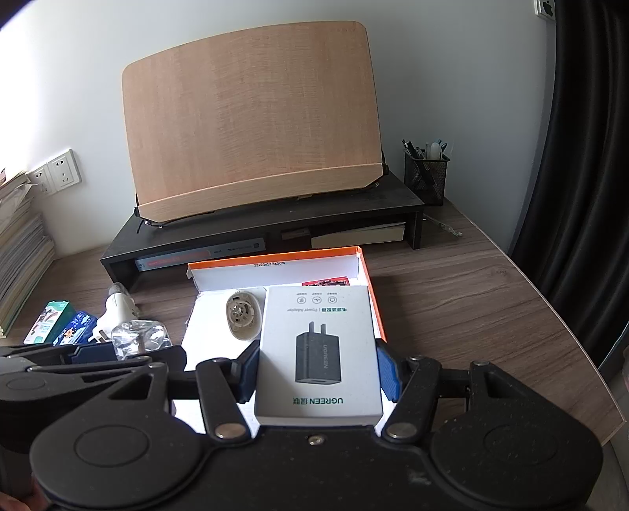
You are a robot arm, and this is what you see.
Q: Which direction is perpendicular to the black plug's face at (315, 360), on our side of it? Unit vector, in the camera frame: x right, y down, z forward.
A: (0.00, -0.73, -0.68)
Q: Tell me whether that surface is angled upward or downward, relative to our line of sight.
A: Up
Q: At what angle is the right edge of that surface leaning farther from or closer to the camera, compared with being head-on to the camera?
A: 0 degrees
